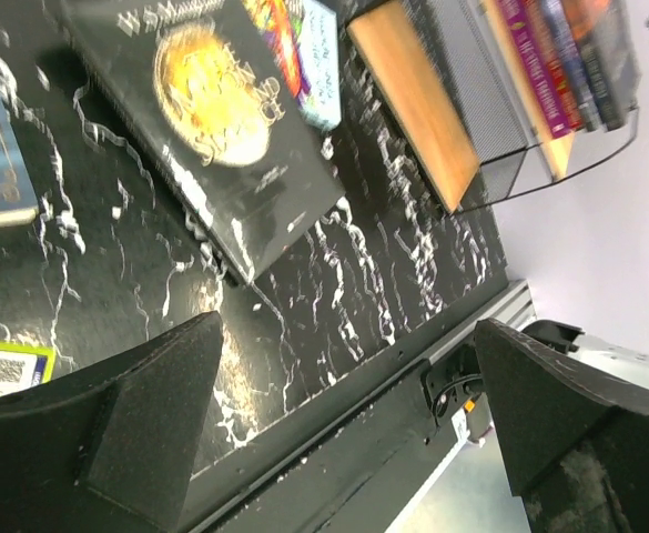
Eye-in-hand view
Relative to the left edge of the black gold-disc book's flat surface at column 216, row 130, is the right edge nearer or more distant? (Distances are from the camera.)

More distant.

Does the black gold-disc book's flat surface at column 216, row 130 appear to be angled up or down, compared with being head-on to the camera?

Up.

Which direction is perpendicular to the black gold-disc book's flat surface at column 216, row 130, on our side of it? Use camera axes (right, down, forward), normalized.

(0.69, -0.07, -0.72)

